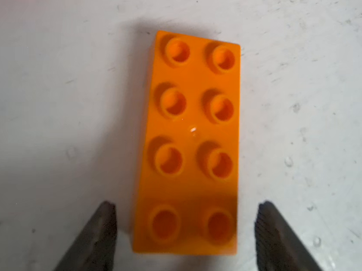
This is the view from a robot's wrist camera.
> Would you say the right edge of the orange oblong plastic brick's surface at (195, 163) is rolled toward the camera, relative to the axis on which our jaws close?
No.
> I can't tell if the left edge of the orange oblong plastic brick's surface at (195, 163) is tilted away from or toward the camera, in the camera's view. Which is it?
Toward.
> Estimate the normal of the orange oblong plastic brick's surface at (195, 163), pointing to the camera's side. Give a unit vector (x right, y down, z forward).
(0.17, -0.05, -0.98)
